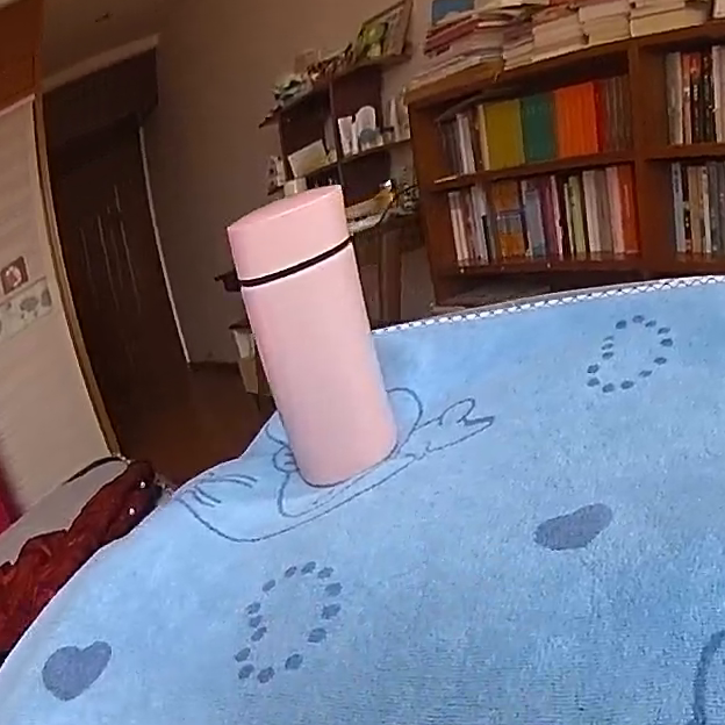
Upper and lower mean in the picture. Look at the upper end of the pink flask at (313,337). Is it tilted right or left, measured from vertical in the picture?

left

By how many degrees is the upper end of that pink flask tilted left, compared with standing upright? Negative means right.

-2

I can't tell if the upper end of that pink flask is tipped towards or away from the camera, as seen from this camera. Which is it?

towards the camera

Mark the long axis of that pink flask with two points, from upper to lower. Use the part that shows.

(283,197) and (355,477)

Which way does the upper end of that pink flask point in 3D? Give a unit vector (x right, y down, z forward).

(-0.27, -0.89, -0.36)

